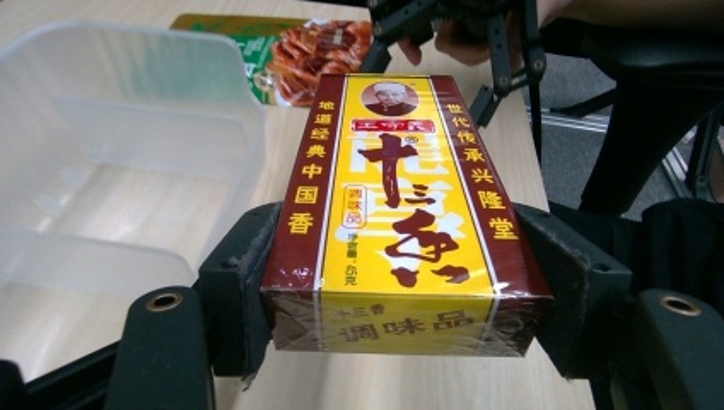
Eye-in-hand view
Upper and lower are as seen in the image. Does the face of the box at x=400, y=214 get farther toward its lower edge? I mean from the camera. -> no
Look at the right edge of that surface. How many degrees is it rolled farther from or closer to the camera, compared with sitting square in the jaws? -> 1° farther
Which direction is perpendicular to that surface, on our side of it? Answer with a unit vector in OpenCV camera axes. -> x=0.01, y=-0.75, z=-0.66
